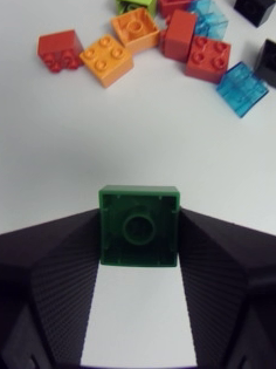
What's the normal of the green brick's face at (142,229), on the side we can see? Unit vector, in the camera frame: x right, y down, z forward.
(-0.04, 0.11, -0.99)
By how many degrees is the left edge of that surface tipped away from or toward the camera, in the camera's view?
away from the camera by 1 deg
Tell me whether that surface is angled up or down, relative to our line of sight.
down
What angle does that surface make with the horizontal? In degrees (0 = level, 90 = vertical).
11 deg
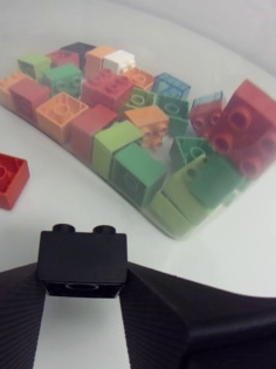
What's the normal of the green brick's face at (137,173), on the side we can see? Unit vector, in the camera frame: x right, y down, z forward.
(-0.64, 0.57, -0.52)
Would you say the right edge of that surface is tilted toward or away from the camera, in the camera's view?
toward the camera
